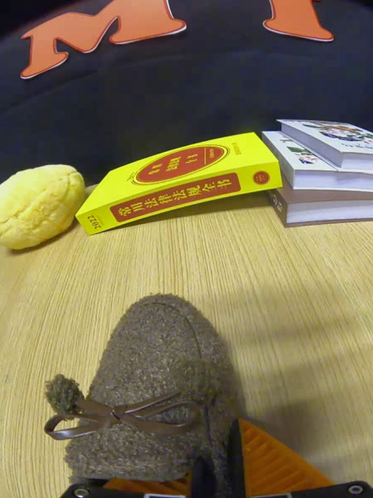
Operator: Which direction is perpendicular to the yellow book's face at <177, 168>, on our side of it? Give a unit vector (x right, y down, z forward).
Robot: x=-0.34, y=-0.71, z=-0.62
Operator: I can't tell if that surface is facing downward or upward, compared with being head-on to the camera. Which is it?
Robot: upward
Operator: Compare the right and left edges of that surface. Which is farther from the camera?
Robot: the left edge
